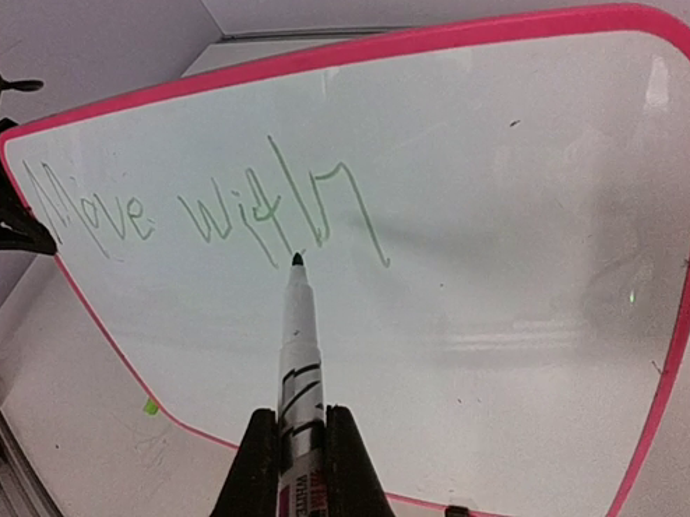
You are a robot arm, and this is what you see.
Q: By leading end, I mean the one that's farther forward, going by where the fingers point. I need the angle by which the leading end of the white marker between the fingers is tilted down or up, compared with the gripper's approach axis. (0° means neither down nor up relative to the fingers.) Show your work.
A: Ends: upper 299,253; lower 304,516
Axis, lower to upper (right, down, forward): [-0.09, -0.58, 0.81]
Fingers: [-0.07, -0.58, 0.81]
Result: 0 deg
